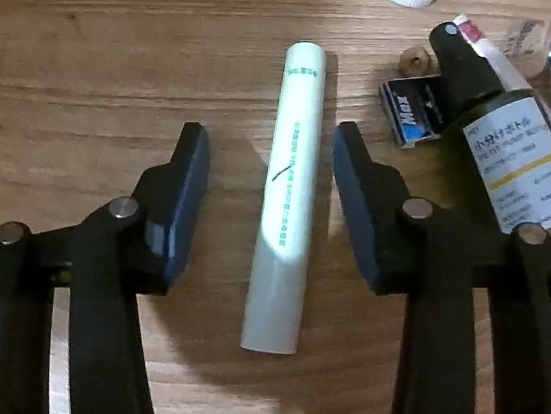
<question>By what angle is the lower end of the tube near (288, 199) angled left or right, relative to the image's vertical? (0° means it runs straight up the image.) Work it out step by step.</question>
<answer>Ends: lower (267, 352); upper (305, 42)
Result: 7 degrees left</answer>
